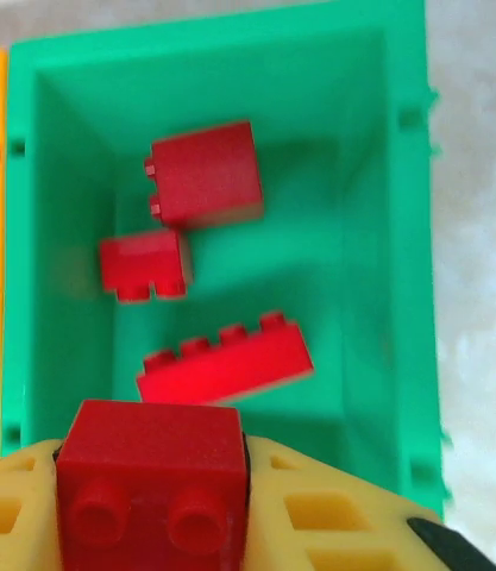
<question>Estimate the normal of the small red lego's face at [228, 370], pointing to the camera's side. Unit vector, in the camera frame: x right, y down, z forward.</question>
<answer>x=-0.03, y=-0.08, z=-1.00</answer>
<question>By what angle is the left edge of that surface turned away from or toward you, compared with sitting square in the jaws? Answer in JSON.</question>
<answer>{"direction": "away", "degrees": 13}</answer>
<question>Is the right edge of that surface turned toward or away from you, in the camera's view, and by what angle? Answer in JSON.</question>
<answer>{"direction": "toward", "degrees": 4}</answer>
